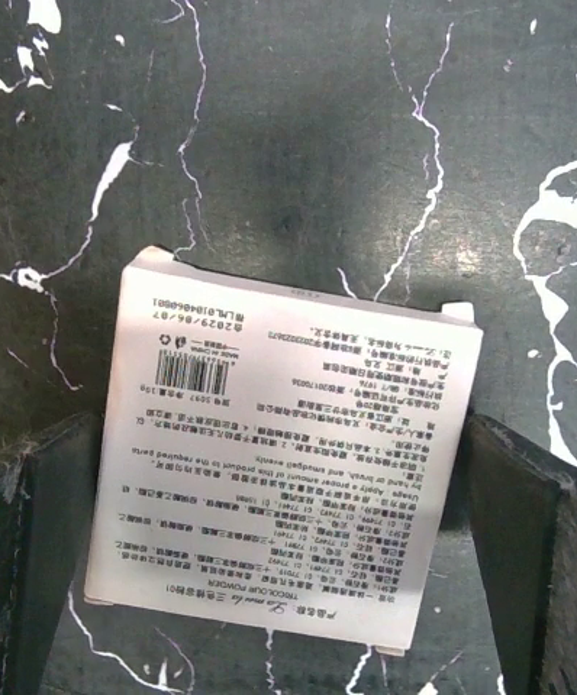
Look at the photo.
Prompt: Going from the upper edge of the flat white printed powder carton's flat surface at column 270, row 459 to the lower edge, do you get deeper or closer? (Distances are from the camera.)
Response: deeper

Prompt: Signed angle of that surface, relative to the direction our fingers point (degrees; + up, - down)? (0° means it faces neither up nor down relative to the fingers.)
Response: 40

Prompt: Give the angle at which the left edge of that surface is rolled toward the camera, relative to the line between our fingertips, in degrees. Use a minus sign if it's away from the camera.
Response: -1

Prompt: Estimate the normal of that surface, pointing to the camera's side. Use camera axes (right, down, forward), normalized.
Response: x=-0.04, y=0.16, z=-0.99

